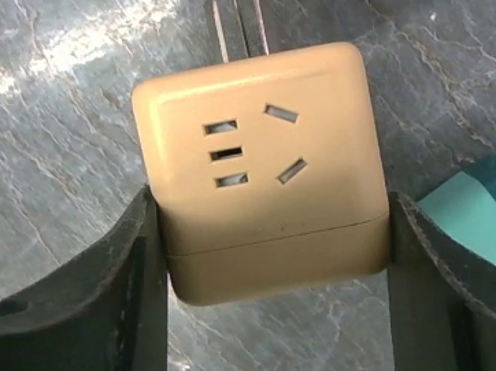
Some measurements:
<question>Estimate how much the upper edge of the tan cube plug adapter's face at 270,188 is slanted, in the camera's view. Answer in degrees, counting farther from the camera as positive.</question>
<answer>-10</answer>
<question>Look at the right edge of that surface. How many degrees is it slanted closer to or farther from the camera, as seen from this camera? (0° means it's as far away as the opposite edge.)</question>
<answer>closer by 4°</answer>
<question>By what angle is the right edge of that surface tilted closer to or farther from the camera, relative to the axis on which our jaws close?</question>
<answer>closer by 1°</answer>
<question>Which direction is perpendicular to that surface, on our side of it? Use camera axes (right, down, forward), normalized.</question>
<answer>(-0.11, 0.16, -0.98)</answer>
